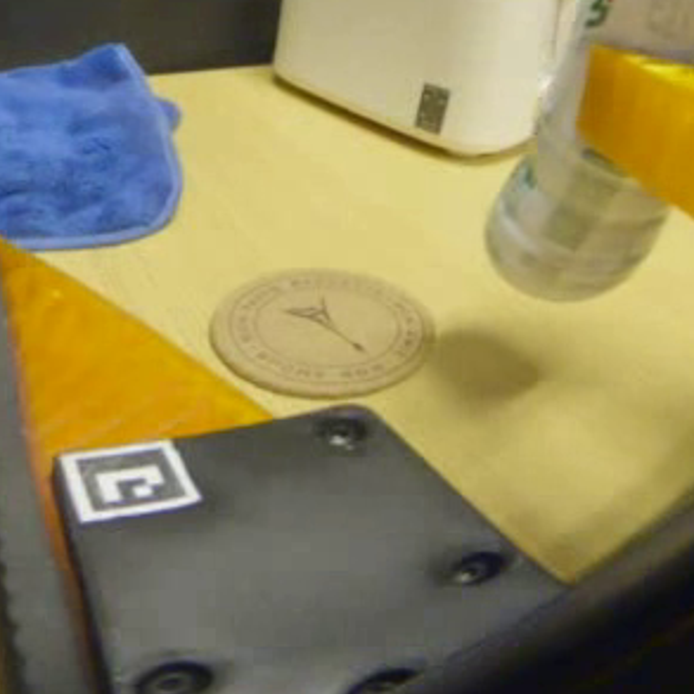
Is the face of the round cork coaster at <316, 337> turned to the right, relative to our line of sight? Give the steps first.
Normal (right, down, forward): [0.21, -0.73, -0.65]
Result: yes

